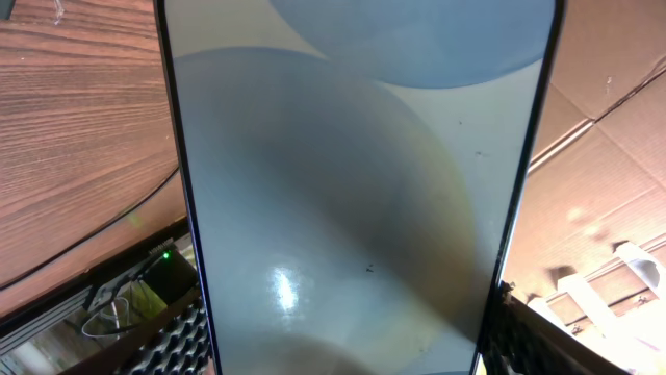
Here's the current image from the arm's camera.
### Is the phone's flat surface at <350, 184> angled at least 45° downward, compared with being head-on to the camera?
nope

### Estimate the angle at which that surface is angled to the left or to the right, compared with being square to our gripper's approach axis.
2° to the left

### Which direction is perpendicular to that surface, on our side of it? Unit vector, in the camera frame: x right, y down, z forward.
(-0.03, 0.37, -0.93)

